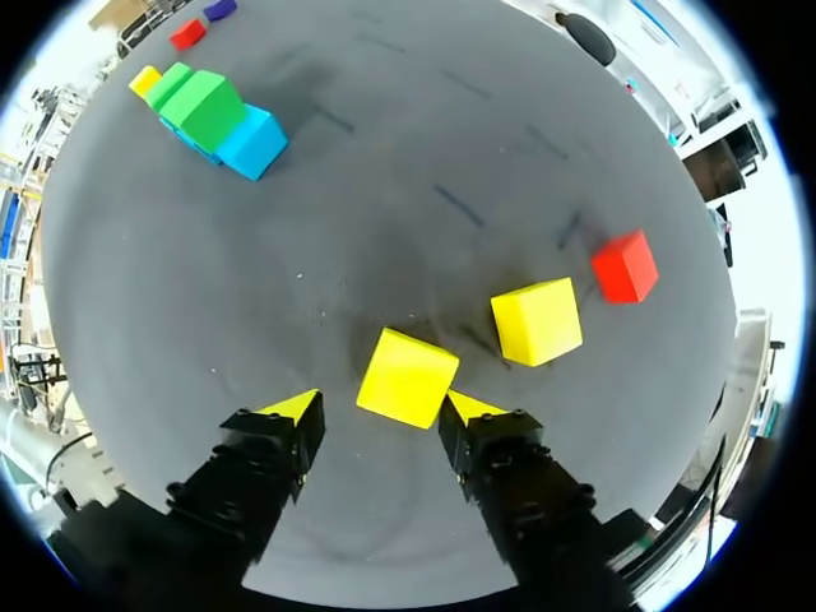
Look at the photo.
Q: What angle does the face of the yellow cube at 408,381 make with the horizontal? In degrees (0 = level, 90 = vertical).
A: 2°
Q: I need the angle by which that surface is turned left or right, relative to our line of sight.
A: right by 3°
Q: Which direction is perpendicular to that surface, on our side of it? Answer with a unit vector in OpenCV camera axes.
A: (0.04, 0.00, -1.00)
